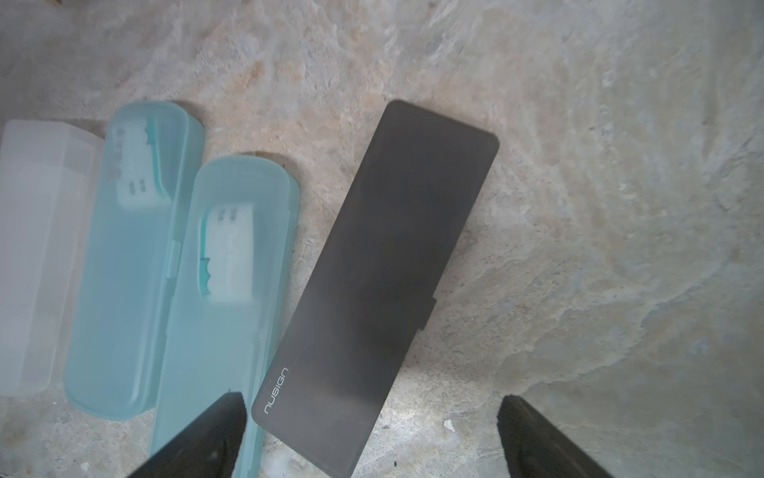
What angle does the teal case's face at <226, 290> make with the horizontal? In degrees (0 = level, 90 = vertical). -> 2°
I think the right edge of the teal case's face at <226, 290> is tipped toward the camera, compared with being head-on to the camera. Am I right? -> Yes
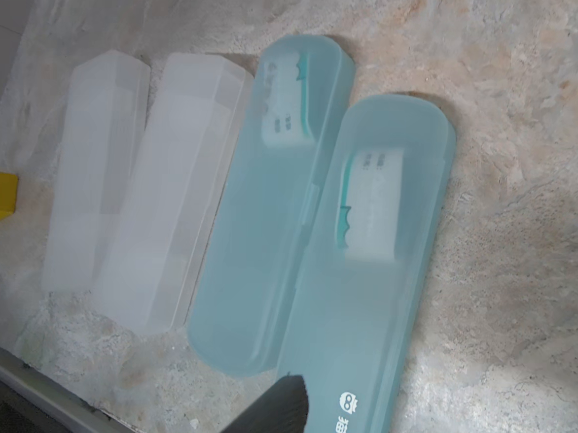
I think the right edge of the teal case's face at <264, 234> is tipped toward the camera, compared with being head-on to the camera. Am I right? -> Yes
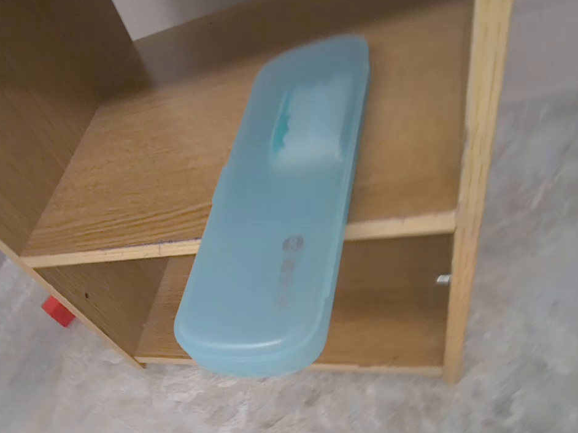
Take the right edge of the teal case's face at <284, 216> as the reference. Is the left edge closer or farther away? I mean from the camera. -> Farther away
